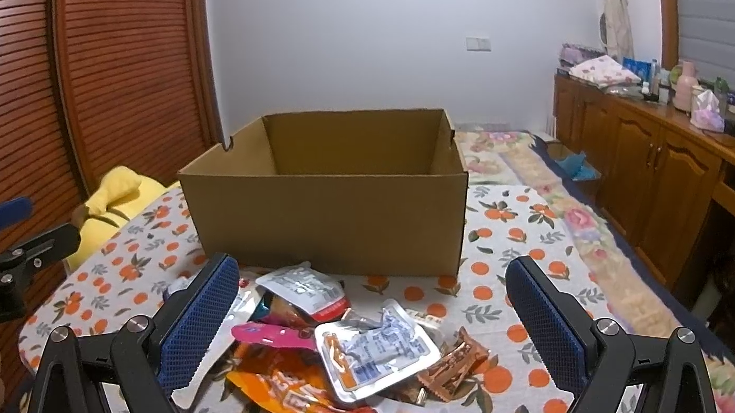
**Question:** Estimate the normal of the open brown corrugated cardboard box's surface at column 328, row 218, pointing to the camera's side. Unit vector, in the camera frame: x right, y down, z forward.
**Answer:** (-0.13, 0.55, -0.82)

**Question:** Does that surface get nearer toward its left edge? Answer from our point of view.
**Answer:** No.

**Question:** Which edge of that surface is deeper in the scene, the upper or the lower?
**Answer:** The lower edge.

